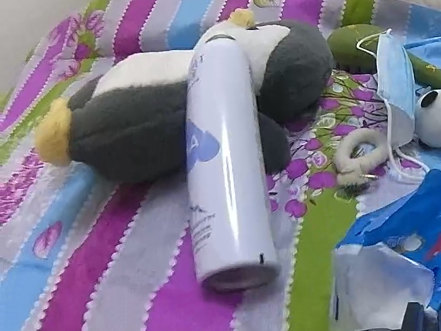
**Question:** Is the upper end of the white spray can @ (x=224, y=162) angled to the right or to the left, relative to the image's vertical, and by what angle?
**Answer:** 4° to the left

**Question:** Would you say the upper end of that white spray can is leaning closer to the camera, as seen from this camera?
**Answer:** no

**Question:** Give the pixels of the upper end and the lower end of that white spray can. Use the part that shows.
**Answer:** (x=223, y=35) and (x=239, y=290)

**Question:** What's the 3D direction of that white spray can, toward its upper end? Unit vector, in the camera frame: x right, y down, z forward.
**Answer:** (-0.06, -0.84, 0.55)

